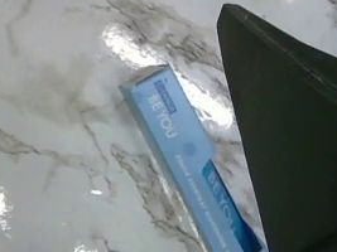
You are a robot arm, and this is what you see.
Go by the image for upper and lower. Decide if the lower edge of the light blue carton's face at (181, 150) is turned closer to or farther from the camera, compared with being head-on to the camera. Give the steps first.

Normal (right, down, forward): x=0.23, y=0.10, z=-0.97
Result: farther

